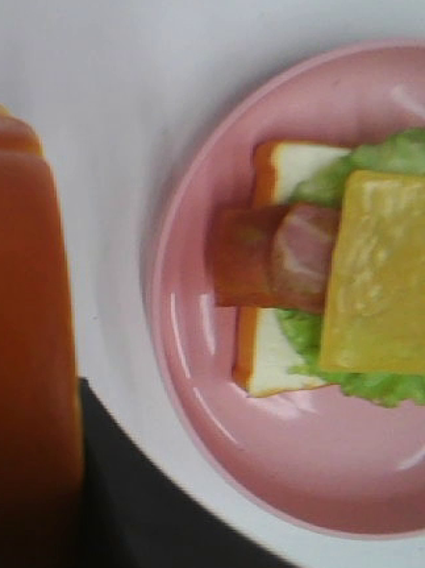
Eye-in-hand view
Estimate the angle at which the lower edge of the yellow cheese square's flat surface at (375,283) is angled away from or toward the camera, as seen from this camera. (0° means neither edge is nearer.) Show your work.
Normal (right, down, forward): [0.43, 0.16, -0.89]
Result: 11° away.
